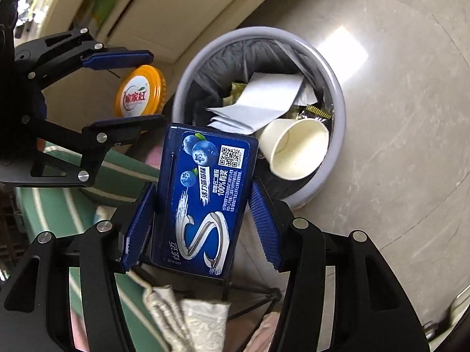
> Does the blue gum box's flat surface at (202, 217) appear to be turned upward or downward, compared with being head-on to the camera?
Down.
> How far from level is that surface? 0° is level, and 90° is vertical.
29°.
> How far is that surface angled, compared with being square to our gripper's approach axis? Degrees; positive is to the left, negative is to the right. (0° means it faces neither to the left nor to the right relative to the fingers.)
8
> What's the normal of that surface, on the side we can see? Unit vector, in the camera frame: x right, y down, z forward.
(0.03, 0.19, -0.98)
